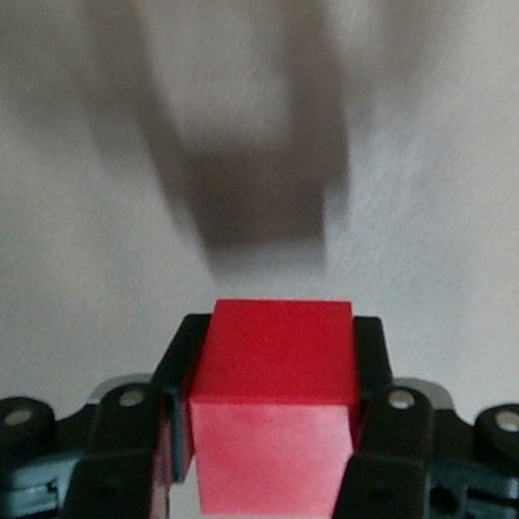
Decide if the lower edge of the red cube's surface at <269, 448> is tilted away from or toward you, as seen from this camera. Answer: Away from me
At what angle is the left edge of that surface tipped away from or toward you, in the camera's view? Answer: 5° away from me
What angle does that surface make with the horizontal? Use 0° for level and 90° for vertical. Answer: 9°
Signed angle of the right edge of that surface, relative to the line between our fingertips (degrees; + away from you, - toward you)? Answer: 0
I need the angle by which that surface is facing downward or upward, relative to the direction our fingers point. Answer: 16° downward
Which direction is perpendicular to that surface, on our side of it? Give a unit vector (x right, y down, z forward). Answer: (-0.08, 0.52, -0.85)
